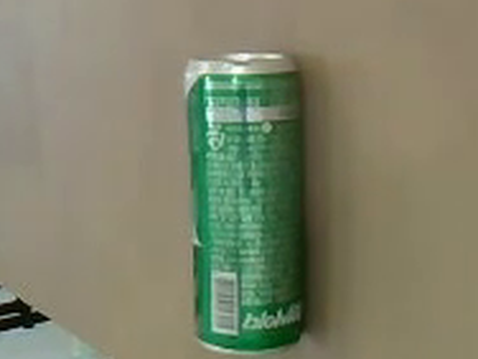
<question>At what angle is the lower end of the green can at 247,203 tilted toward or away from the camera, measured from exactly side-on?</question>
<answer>Away by 11°</answer>
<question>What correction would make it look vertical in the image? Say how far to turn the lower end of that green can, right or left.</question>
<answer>Turn it left by 2°</answer>
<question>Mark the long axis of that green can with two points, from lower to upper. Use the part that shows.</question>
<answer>249,352 and 239,54</answer>
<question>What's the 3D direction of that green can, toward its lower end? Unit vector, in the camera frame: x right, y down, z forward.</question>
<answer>(0.03, 0.99, 0.17)</answer>
